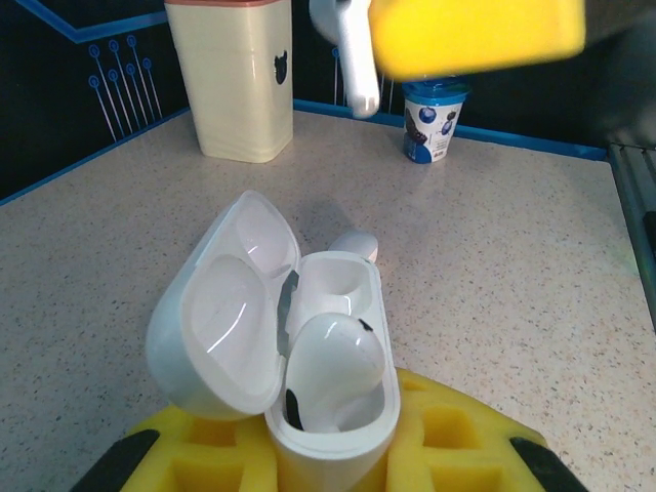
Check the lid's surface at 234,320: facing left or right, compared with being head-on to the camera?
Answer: right
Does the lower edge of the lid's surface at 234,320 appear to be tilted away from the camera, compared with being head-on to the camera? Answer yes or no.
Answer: no
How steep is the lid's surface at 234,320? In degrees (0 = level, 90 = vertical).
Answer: 53°
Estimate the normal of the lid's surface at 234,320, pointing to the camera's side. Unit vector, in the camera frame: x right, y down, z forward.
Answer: [0.78, -0.57, -0.26]
